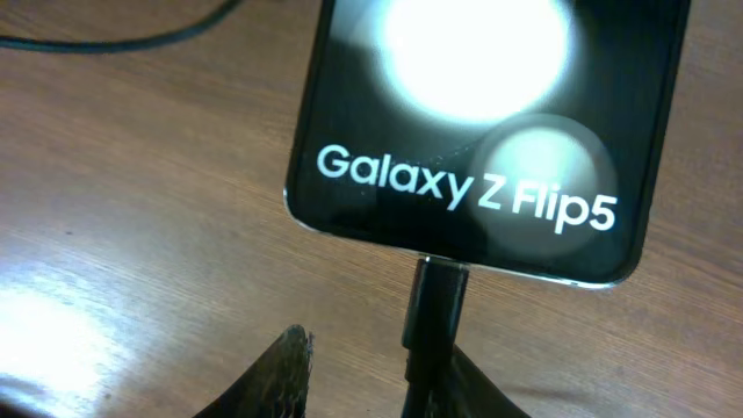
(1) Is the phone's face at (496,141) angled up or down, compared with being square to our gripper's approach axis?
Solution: up
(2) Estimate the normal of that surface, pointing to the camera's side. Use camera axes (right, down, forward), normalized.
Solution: x=-0.06, y=0.00, z=-1.00
